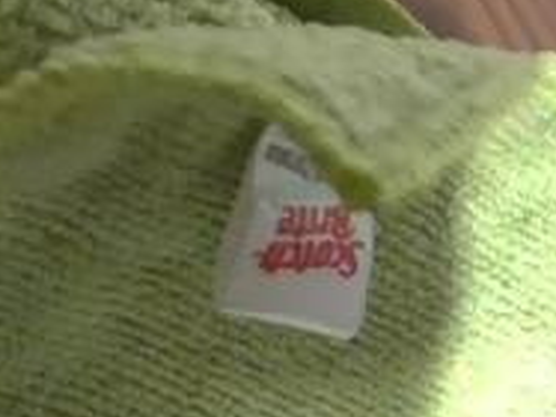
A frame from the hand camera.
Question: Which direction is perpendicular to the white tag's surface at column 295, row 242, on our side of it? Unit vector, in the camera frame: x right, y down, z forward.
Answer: (0.54, 0.36, -0.76)

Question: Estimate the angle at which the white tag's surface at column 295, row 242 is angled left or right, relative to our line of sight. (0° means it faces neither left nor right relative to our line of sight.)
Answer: 37° right

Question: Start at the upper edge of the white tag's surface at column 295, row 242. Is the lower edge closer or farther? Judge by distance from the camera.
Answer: farther

